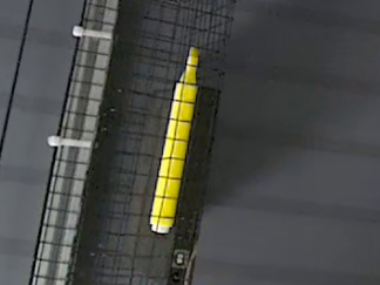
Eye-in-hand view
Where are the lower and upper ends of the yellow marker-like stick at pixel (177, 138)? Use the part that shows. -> (159, 233) and (194, 48)
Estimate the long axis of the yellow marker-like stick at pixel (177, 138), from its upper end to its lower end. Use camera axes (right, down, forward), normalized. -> (-0.18, 0.98, -0.07)
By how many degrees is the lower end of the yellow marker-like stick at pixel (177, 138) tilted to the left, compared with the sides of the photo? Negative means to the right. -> 11
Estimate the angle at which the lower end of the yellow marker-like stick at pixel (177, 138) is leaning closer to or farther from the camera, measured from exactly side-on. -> 4 degrees closer to the camera
